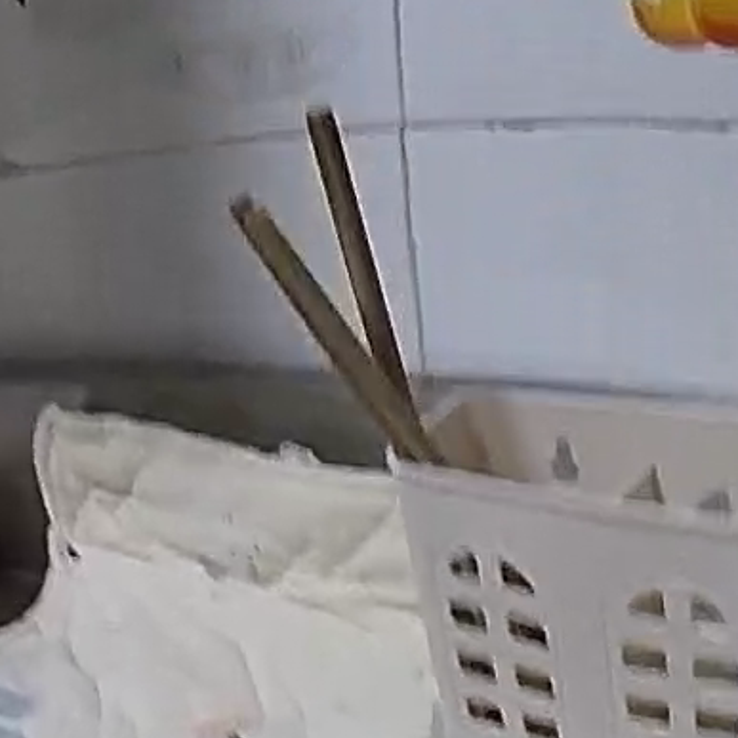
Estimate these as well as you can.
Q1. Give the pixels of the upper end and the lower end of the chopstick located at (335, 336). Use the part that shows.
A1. (238, 200) and (434, 471)

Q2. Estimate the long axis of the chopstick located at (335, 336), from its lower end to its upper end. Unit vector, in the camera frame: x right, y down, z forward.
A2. [-0.54, -0.73, -0.42]

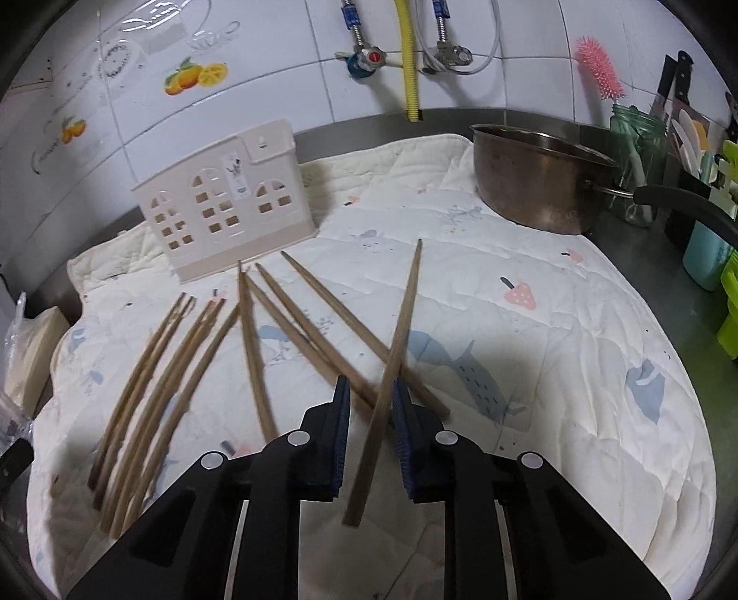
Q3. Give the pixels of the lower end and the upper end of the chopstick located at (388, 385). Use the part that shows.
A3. (349, 526) and (421, 240)

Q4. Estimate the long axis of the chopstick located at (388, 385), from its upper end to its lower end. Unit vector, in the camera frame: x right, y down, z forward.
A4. [-0.25, 0.63, -0.73]

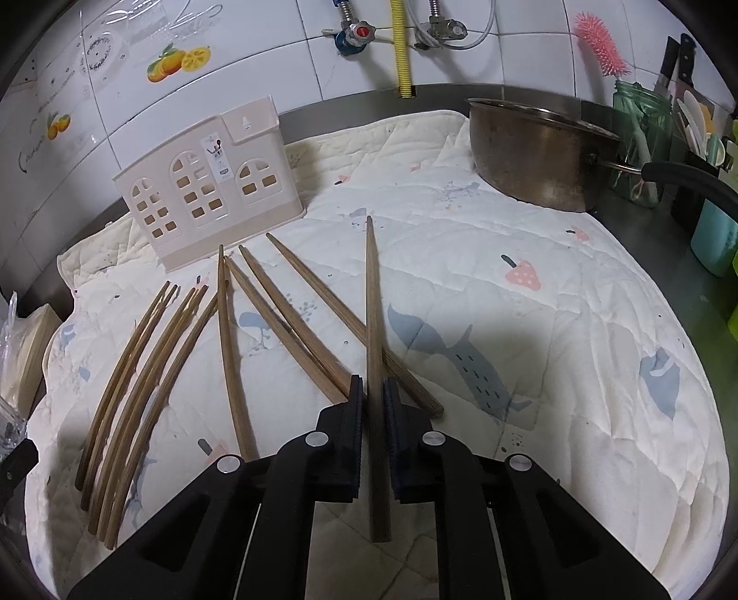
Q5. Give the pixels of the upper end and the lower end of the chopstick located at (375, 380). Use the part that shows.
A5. (370, 216) and (379, 542)

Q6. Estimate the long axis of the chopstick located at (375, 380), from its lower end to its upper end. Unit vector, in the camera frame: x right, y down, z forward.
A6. [-0.01, -0.65, 0.76]

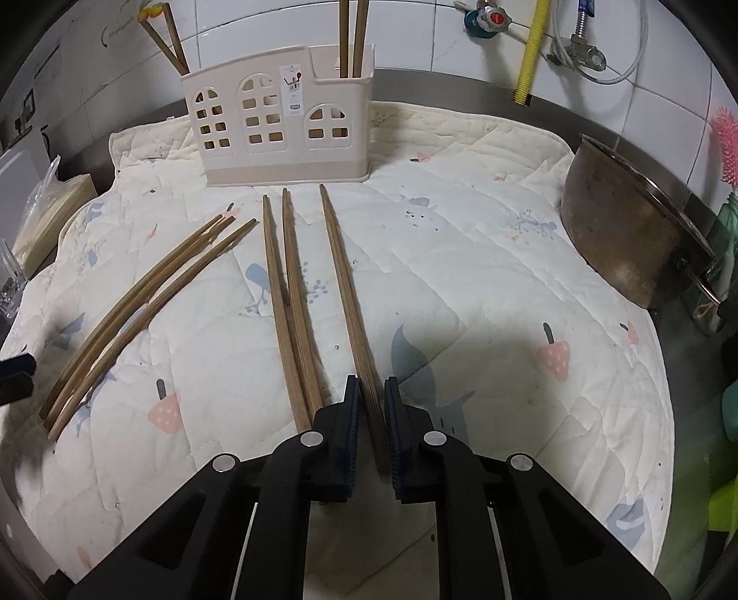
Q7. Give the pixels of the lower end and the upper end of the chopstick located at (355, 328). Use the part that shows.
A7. (390, 472) and (323, 183)

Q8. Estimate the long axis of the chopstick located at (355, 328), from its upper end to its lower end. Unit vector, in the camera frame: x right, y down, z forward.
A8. [0.21, 0.73, -0.65]

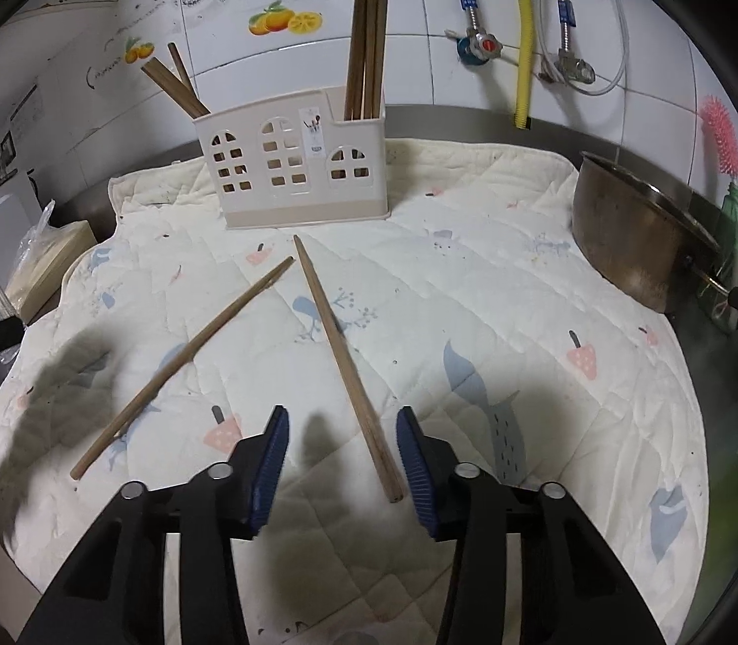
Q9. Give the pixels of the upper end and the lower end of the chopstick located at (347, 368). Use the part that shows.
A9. (295, 235) and (399, 500)

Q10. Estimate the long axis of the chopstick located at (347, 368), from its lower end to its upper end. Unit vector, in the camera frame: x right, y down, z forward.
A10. [-0.34, -0.65, 0.68]

